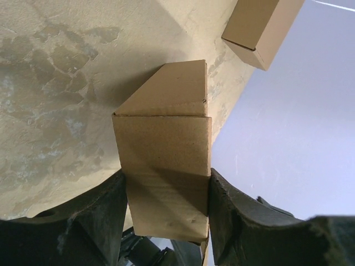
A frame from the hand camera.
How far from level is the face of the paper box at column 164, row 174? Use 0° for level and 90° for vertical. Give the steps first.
Normal (right, down, forward): x=-0.14, y=0.43, z=-0.89
Up: x=0.78, y=0.50, z=-0.38
Result: 64 deg
